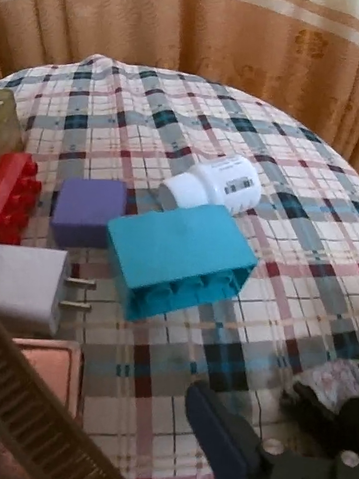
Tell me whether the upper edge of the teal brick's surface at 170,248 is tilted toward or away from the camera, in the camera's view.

away

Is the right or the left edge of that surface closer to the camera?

left

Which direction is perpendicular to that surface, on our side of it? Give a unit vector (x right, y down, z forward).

(0.18, -0.64, -0.75)

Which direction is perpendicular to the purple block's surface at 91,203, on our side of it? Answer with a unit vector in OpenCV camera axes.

(0.18, -0.63, -0.76)

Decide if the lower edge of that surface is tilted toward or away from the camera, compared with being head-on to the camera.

toward

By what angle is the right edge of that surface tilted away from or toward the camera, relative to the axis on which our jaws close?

toward by 6°

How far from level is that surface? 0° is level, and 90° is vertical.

2°

